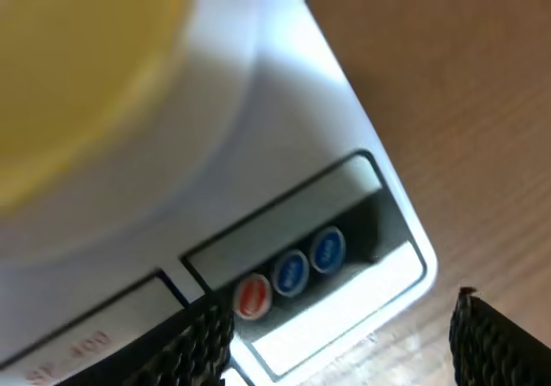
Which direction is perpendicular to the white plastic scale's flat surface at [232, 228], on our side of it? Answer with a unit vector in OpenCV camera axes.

[0.10, 0.12, -0.99]

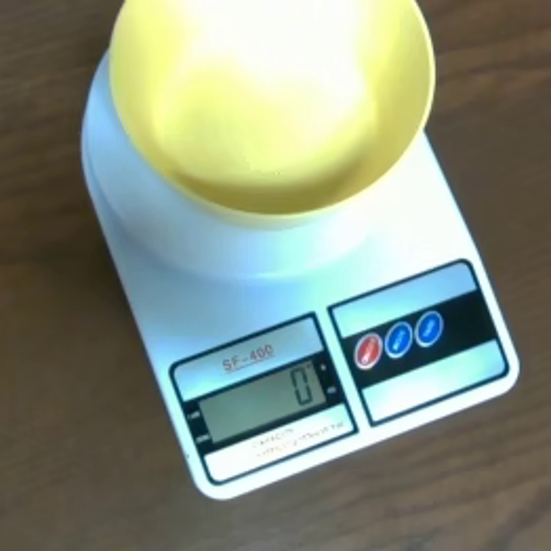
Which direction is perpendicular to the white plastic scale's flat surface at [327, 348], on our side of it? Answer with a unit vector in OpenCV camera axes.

[0.11, -0.22, -0.97]

